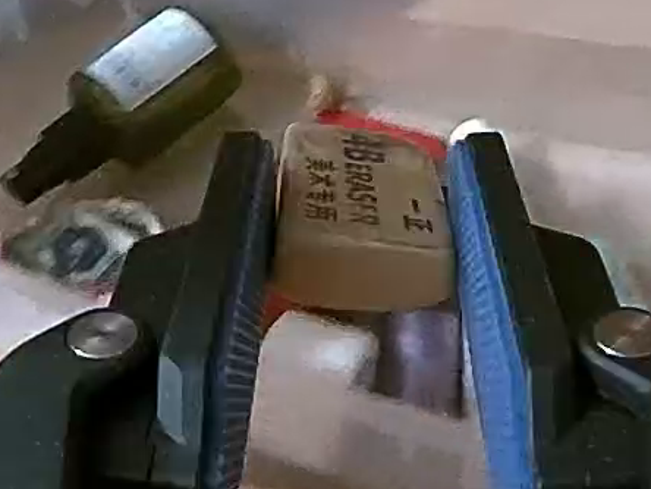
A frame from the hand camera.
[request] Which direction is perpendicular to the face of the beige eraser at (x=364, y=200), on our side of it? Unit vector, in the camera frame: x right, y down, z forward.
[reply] [0.17, -0.74, -0.65]
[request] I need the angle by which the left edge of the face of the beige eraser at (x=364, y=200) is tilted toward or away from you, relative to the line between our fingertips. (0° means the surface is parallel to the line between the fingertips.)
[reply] Toward me by 10°.
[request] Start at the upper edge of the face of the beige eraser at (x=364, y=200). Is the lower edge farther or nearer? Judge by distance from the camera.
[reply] Nearer.
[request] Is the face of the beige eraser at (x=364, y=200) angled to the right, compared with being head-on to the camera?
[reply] Yep.
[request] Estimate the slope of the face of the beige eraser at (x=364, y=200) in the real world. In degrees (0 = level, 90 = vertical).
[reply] 21°.
